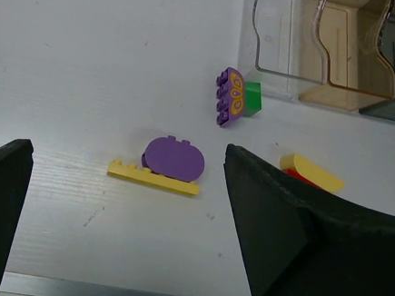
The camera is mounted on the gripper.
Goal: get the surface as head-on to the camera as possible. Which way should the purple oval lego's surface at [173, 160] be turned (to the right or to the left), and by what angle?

Turn it left by 13 deg.

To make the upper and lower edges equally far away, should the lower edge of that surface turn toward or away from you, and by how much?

Turn it away from me by 9 deg.

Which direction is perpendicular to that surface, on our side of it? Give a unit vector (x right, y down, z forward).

[0.29, -0.18, -0.94]

